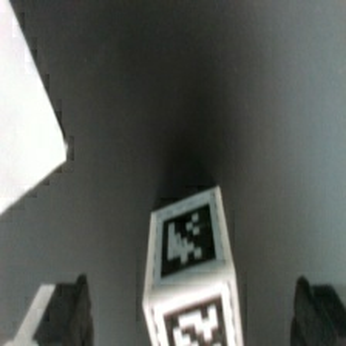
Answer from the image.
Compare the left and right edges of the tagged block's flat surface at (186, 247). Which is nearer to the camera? the right edge
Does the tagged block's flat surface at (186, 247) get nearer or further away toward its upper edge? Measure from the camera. further away
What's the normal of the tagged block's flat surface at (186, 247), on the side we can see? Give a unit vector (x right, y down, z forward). (-0.25, -0.86, -0.45)
